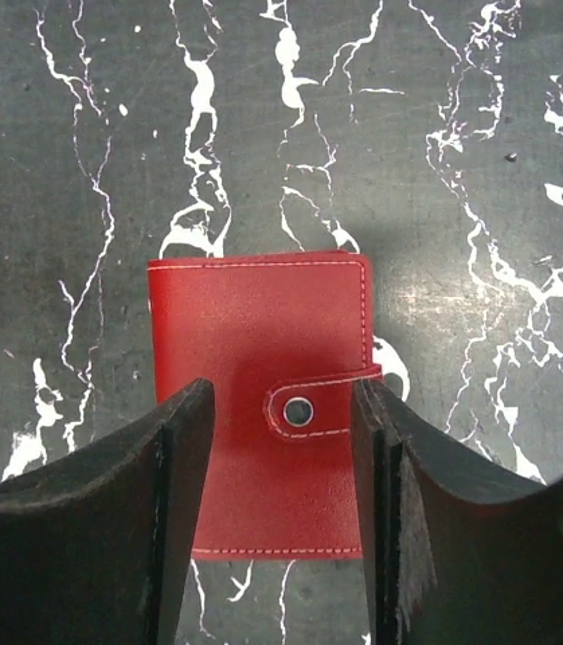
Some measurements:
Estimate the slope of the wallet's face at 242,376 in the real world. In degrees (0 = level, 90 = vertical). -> 5°.
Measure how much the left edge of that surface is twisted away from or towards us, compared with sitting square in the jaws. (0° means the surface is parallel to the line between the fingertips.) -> 1° away.
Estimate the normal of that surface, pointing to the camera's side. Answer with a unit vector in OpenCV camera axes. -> [-0.04, 0.05, -1.00]
